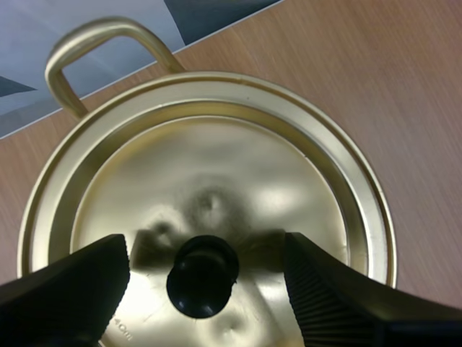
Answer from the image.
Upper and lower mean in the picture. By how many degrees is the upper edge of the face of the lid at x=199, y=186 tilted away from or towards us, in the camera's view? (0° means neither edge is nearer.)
0 degrees
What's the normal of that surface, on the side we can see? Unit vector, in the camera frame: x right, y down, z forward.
x=-0.04, y=-0.05, z=-1.00
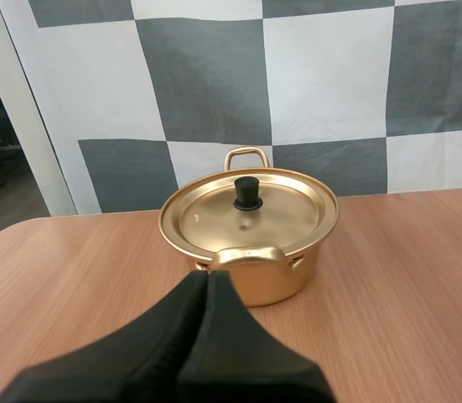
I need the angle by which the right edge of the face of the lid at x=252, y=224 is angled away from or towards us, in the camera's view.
2 degrees towards
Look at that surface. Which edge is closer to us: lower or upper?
lower
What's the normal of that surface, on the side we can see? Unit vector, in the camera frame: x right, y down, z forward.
x=-0.05, y=-0.88, z=-0.47
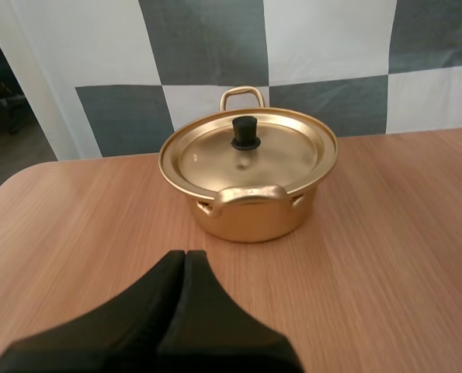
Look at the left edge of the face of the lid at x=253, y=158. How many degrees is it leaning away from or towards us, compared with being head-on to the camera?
2 degrees away
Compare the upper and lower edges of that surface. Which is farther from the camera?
upper
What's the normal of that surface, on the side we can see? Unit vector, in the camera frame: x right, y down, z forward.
x=-0.06, y=-0.81, z=-0.58
